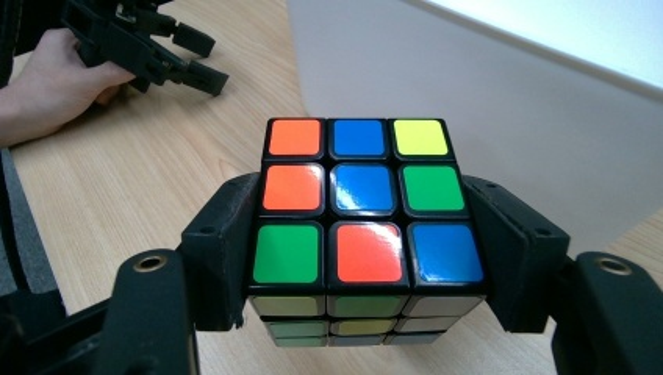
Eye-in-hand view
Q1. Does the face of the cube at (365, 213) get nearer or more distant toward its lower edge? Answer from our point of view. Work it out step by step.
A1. Normal (right, down, forward): (0.00, -0.56, -0.83)
Result: Nearer

